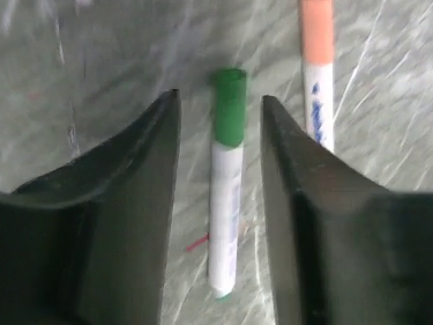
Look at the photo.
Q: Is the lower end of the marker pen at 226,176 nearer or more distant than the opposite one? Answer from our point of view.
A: more distant
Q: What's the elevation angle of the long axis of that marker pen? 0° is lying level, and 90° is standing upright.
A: 1 degree
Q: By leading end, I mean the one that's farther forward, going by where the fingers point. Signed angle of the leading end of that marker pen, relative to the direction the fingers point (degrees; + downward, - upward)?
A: -67
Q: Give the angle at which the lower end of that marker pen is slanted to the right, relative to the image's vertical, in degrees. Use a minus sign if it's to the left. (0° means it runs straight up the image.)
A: -3
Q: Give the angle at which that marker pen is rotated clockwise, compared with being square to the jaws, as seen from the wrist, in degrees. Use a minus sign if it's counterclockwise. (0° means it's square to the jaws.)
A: 3
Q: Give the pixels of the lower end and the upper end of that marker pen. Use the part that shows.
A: 220,297 and 231,68
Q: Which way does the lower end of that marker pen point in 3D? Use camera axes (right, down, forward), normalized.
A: [-0.02, 0.75, 0.66]
